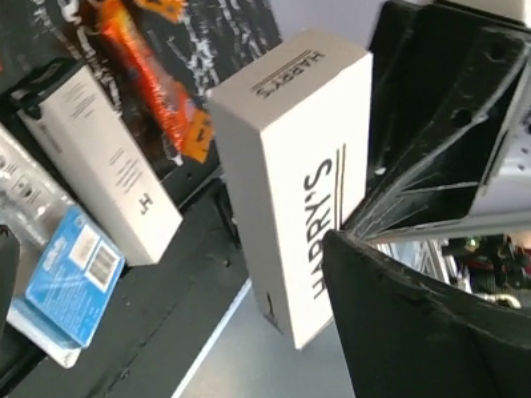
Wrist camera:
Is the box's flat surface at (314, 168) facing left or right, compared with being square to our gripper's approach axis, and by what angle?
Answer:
Right by 35 degrees
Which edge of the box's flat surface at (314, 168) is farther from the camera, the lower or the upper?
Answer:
The lower edge
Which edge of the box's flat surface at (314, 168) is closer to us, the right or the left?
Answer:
The left edge
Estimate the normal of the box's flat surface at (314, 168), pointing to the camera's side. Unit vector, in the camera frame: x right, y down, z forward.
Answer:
[0.66, 0.52, -0.54]
